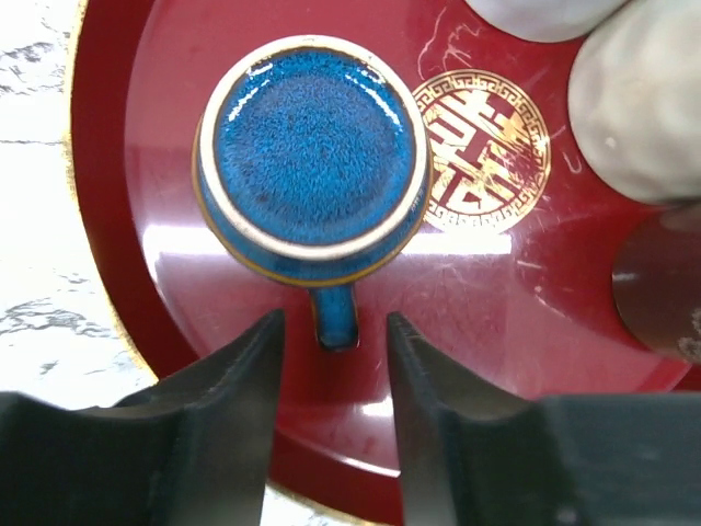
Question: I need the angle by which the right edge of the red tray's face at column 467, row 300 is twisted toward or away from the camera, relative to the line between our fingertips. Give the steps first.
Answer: Normal (right, down, forward): x=0.10, y=-0.01, z=-0.99
Line between the fingertips: x=1.00, y=0.00, z=-0.01
Result: Away by 6 deg

